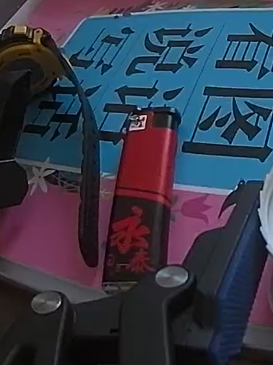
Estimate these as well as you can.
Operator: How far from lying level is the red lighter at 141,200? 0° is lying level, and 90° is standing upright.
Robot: 2 deg
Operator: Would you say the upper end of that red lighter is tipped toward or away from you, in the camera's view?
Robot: away
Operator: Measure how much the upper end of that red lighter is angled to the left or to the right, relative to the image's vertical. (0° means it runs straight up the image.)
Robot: right by 8 deg
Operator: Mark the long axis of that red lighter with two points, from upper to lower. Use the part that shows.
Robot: 158,106 and 130,295
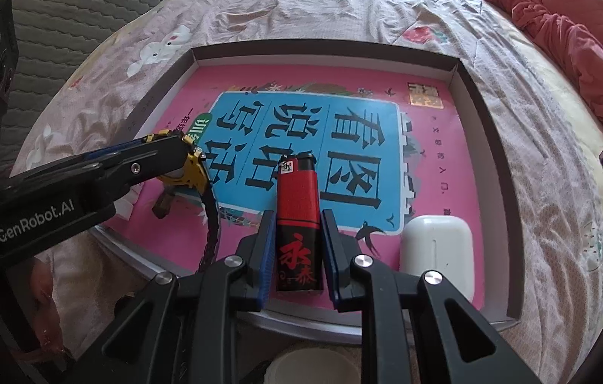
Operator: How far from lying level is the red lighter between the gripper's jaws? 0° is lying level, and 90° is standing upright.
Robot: 3 deg
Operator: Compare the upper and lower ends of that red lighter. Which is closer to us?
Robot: lower
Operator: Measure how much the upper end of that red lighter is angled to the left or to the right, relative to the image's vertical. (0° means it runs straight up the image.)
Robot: left by 1 deg
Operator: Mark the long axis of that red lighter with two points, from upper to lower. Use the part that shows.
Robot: 297,152 and 299,292
